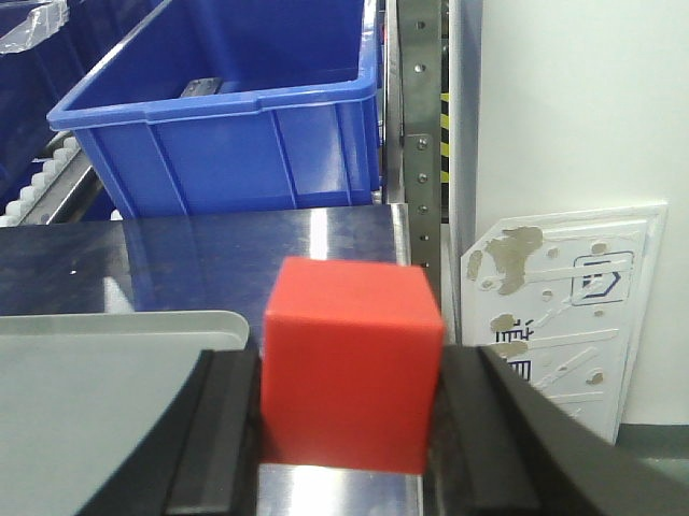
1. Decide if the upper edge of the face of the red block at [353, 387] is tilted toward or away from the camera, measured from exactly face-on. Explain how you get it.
Normal (right, down, forward): x=0.03, y=0.44, z=-0.90
Result: toward the camera
